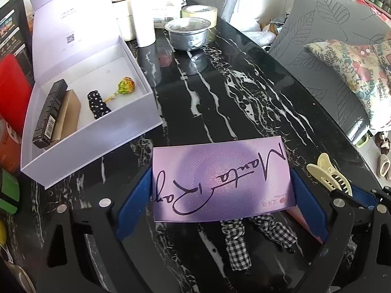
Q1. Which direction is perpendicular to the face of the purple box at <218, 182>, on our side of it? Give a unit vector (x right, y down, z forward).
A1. (-0.10, -0.29, -0.95)

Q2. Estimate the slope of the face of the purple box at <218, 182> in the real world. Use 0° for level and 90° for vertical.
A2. 12°

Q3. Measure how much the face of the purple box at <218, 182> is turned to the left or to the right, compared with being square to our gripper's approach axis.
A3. right by 1°

